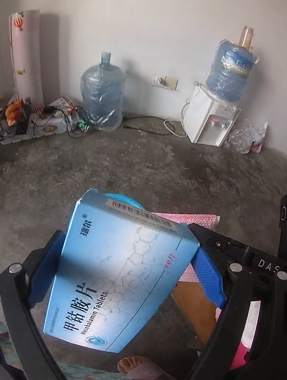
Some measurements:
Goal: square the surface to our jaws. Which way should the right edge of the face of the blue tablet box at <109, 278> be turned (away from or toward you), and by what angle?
turn it 3 degrees toward me

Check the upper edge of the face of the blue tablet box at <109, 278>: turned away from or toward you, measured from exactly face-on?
toward me

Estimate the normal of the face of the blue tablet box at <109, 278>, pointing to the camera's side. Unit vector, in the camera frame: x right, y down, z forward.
x=0.16, y=0.15, z=-0.98

